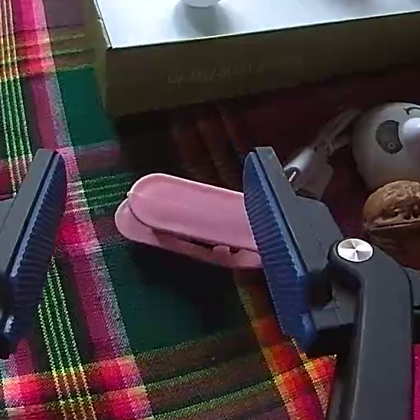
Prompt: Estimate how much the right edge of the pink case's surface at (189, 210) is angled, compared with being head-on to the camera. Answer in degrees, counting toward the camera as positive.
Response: -15

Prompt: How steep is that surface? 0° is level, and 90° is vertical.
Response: 6 deg

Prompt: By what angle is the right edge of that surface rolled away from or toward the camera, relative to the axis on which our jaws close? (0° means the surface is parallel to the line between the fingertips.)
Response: Away from the camera by 9 deg

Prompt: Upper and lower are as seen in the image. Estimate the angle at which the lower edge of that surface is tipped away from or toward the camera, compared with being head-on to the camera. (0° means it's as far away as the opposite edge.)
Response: Toward the camera by 24 deg

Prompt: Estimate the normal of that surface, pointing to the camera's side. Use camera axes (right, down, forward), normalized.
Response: [0.27, -0.40, -0.88]

